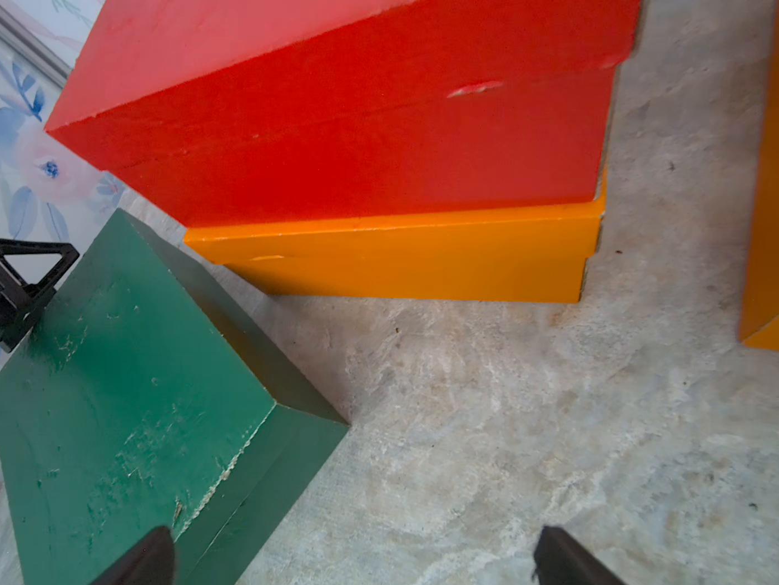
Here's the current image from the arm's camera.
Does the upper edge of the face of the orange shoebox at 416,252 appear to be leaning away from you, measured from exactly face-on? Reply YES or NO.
NO
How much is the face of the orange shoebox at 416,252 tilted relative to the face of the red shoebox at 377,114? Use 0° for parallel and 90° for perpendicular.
2°.
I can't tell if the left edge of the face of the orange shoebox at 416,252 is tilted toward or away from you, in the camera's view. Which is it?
Away.
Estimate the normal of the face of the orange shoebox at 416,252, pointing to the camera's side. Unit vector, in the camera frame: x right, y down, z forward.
[-0.19, 0.91, -0.36]
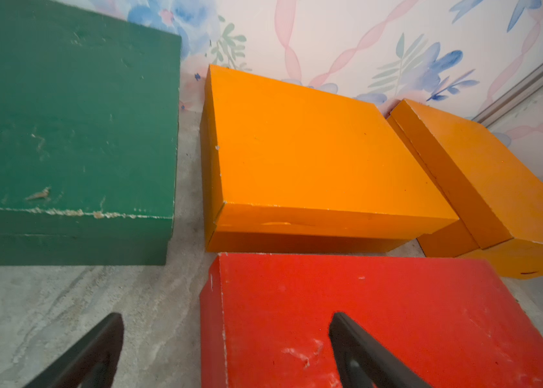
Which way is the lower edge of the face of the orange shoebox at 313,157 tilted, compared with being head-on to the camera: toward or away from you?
Toward.
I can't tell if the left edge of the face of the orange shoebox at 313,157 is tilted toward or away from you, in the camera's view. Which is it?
Toward.
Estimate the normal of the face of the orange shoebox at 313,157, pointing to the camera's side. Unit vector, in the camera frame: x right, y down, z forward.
[0.40, -0.58, -0.70]
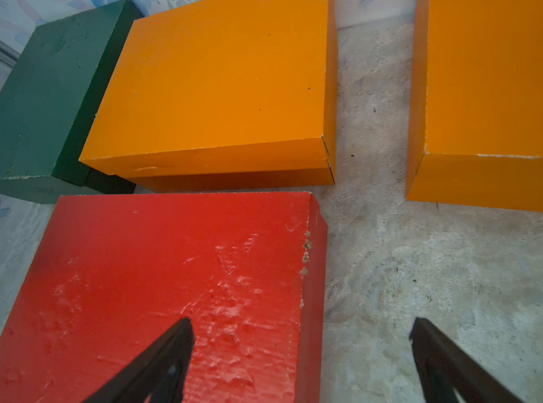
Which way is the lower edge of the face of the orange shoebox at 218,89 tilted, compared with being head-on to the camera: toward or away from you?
Toward.
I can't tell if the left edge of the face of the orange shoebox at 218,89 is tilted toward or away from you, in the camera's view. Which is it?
Away.
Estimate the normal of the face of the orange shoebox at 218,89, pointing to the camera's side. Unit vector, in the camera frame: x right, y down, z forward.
[-0.38, -0.35, -0.86]
